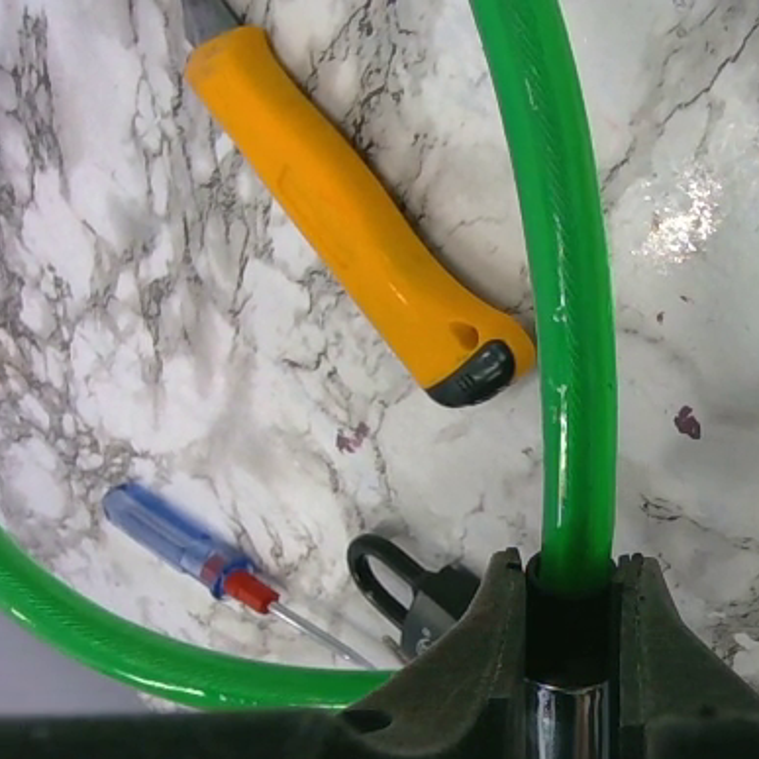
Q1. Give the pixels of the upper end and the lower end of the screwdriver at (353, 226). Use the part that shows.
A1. (176, 6) and (492, 399)

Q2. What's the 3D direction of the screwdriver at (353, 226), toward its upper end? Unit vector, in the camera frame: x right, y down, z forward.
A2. x=-0.59, y=-0.76, z=0.26

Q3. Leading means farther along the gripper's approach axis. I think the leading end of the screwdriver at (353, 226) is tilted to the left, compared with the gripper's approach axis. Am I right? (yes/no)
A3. Yes.

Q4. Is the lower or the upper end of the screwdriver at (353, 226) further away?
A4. The upper end.

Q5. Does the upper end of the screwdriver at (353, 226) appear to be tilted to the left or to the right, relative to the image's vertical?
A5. To the left.

